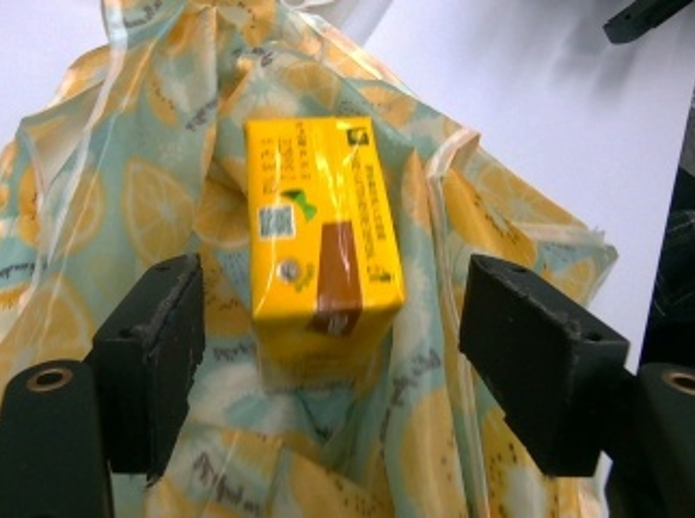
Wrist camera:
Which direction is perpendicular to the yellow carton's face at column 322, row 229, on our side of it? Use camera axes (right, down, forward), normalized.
x=0.15, y=-0.38, z=-0.91
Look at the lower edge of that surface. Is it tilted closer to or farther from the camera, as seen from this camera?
Closer.
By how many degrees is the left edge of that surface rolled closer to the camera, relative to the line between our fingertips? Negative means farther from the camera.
2
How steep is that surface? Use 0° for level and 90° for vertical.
2 degrees.
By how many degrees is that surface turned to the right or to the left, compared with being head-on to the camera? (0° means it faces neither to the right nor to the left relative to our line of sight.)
6 degrees right.
